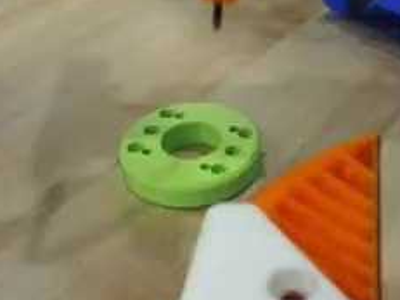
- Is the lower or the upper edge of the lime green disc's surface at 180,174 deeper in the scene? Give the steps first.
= Normal (right, down, forward): [-0.09, -0.76, -0.64]
Result: Upper.
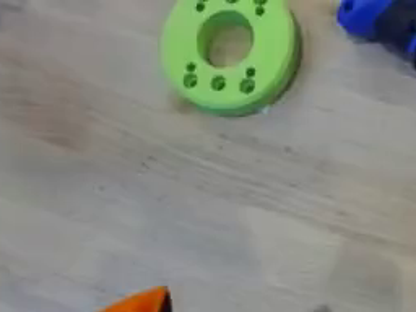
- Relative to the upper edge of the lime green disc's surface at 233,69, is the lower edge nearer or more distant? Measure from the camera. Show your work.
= Normal (right, down, forward): [-0.33, -0.25, -0.91]
Result: Nearer.
